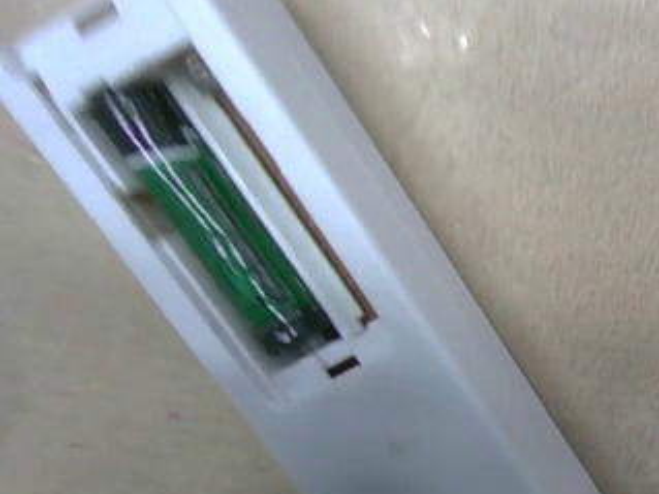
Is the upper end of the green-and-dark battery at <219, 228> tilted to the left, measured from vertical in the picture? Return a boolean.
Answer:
True
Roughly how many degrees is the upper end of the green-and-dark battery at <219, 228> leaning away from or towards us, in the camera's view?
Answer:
Away from us by 12°
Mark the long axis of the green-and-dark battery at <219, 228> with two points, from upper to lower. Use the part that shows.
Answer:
<114, 87> and <309, 351>
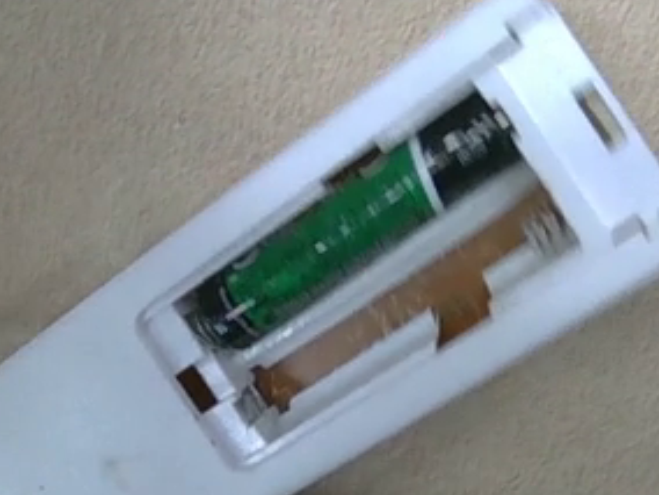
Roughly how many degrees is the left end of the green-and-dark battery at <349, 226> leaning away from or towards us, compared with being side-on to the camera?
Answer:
Away from us by 15°
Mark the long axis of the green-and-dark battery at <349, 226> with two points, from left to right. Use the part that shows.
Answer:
<198, 332> and <507, 116>
